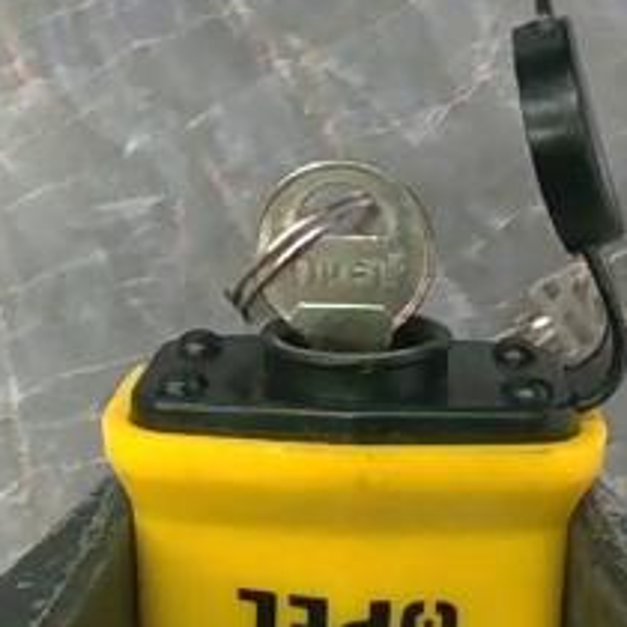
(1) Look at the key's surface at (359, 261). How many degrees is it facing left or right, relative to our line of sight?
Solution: 1° left
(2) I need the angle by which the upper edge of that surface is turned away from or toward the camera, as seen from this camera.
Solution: 0°
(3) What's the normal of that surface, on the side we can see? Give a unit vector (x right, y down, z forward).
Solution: (-0.05, 0.04, -1.00)
